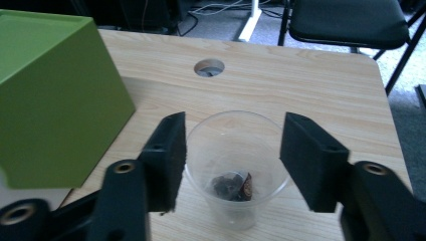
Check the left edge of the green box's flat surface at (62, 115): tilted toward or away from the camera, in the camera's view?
Toward the camera.
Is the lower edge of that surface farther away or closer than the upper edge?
Farther away.
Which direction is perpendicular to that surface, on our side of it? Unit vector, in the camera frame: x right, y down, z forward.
x=0.95, y=0.18, z=-0.24
